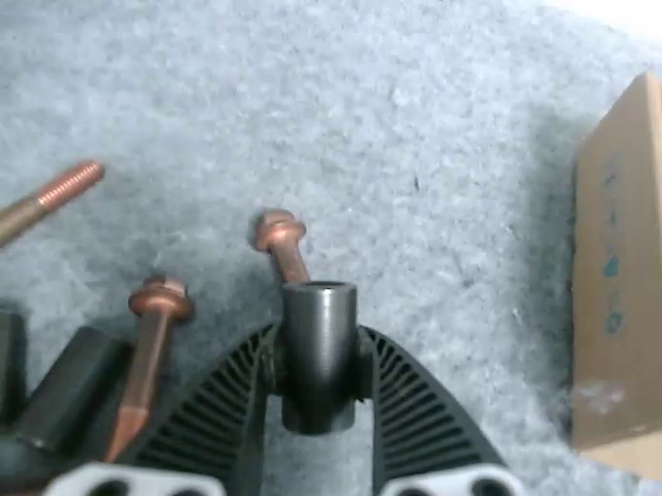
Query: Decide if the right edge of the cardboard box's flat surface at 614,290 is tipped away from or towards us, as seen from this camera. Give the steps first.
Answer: Normal (right, down, forward): x=-0.95, y=-0.32, z=0.06
Result: towards
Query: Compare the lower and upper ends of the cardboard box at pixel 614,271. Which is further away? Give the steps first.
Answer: Ends: upper 618,77; lower 608,469
Axis, lower to upper (right, down, forward): x=0.31, y=-0.83, z=0.47
Result: upper
